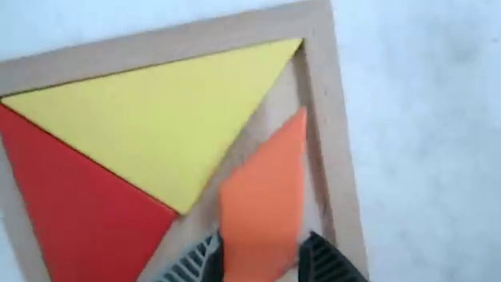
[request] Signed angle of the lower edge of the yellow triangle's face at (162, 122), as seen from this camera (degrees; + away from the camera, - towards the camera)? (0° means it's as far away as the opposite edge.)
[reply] 1
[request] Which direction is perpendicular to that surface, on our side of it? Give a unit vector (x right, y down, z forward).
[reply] [0.00, 0.06, -1.00]
